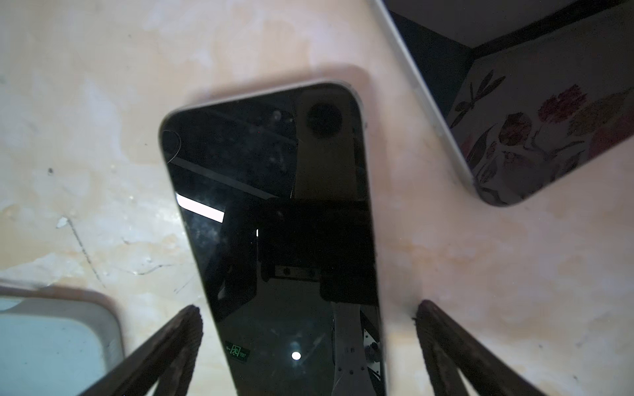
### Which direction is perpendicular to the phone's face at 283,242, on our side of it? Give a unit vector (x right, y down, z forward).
(-0.03, 0.29, -0.96)

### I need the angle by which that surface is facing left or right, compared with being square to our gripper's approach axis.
Left by 5 degrees

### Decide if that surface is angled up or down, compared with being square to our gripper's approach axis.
Up

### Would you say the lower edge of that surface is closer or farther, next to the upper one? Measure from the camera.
Farther

